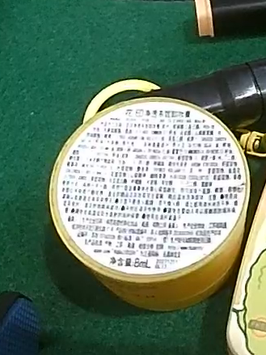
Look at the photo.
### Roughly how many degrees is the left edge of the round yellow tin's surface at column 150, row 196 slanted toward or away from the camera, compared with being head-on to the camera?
10 degrees away

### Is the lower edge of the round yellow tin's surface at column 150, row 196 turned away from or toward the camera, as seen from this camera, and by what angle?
23 degrees toward

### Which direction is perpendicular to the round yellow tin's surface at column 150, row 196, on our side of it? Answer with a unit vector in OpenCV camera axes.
[-0.19, -0.41, -0.89]

